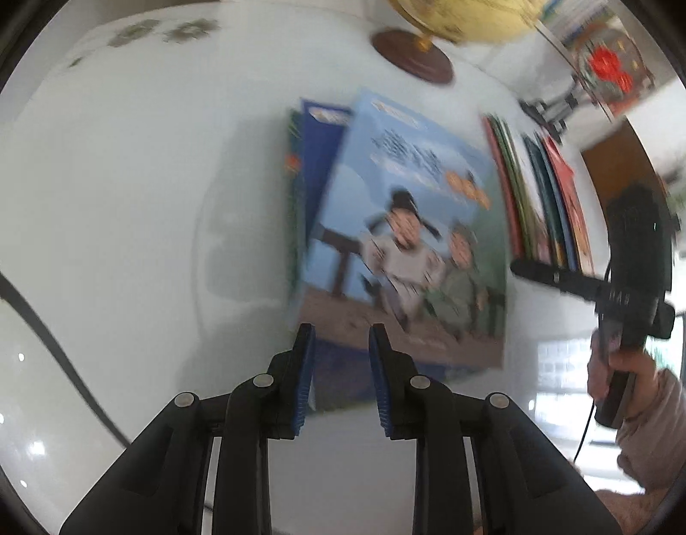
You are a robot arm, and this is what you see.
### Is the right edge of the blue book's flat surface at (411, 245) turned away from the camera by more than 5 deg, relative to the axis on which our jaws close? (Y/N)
Y

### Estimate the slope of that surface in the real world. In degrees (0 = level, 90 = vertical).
2 deg

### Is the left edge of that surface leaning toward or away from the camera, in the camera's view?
toward

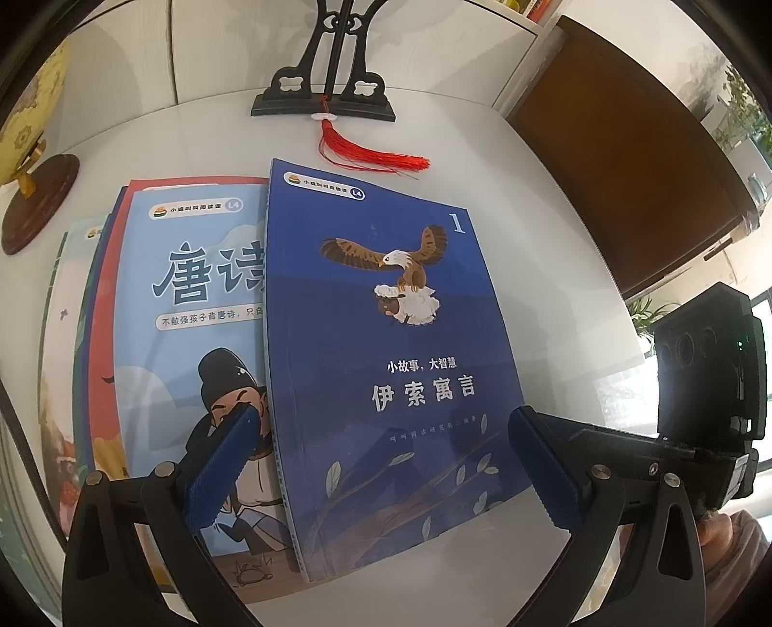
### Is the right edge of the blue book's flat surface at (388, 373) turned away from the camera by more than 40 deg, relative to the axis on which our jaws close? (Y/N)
N

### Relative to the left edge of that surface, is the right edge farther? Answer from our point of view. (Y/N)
Y

